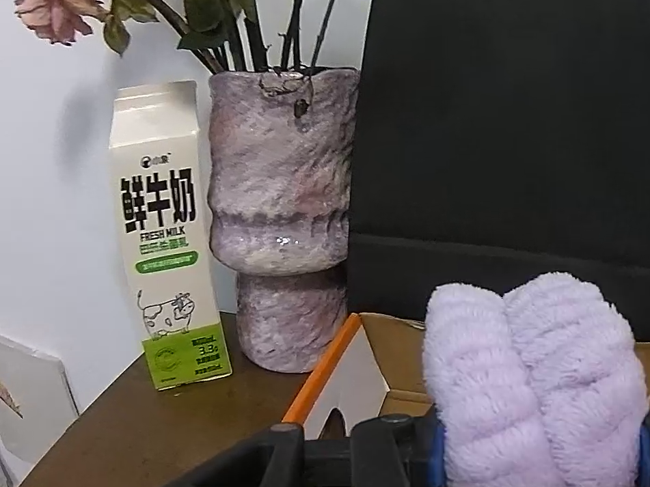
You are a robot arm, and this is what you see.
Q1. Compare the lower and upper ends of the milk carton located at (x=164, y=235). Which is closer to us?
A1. the upper end

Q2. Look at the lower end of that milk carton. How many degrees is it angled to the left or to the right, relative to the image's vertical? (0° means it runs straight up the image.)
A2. 8 degrees to the right

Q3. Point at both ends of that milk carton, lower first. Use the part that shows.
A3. (x=195, y=384) and (x=153, y=84)

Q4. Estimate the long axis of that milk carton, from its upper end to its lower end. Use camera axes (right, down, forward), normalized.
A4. (0.07, 0.95, 0.30)

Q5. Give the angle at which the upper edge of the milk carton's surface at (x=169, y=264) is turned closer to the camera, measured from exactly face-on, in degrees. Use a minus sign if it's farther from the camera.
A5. 19

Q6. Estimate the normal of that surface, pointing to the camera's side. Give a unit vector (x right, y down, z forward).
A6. (0.29, 0.29, -0.91)

